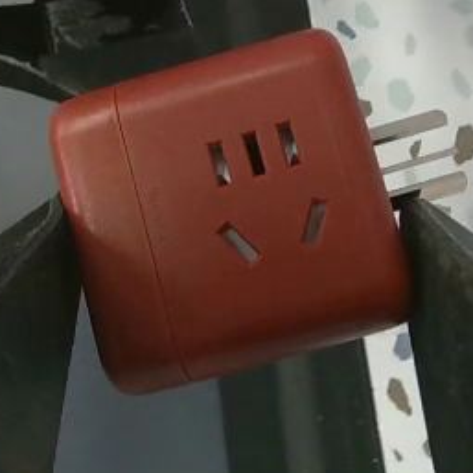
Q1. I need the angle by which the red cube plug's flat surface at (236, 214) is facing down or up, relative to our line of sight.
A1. down by 1 degree

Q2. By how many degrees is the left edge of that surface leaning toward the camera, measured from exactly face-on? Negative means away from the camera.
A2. -5

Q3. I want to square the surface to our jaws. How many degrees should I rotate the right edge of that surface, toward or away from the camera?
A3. turn it away from the camera by 4 degrees

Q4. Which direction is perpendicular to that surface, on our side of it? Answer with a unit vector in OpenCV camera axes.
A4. (-0.09, 0.05, -0.99)

